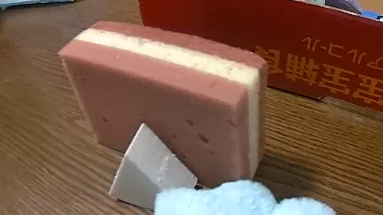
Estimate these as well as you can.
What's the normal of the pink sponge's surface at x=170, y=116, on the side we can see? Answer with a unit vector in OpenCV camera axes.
[-0.51, 0.63, -0.59]
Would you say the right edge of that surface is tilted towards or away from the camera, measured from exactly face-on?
Towards.
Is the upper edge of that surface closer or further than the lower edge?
Closer.
